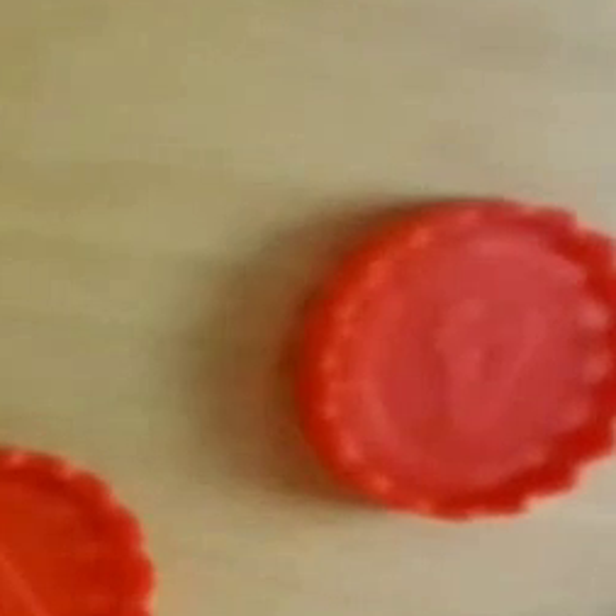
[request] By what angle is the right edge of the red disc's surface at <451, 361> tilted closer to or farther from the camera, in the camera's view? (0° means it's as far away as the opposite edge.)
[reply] farther by 36 deg
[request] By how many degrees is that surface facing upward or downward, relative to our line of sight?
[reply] down by 11 deg
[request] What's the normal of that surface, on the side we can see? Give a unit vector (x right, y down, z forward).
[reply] (0.53, 0.13, -0.83)
